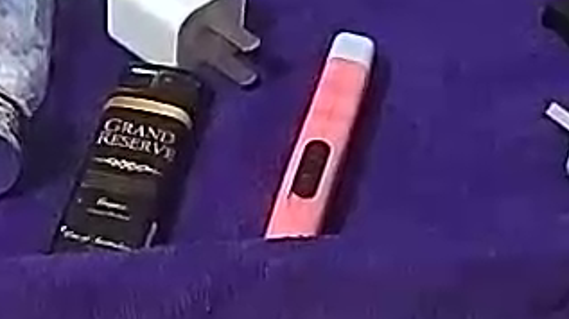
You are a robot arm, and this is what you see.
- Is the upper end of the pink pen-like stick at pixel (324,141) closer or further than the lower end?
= Further
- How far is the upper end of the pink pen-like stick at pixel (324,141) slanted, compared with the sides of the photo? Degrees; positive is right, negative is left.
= 19
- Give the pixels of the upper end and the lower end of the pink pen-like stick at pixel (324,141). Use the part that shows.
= (360,35) and (287,246)
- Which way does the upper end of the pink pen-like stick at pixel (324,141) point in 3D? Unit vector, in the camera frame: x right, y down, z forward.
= x=0.27, y=-0.70, z=0.66
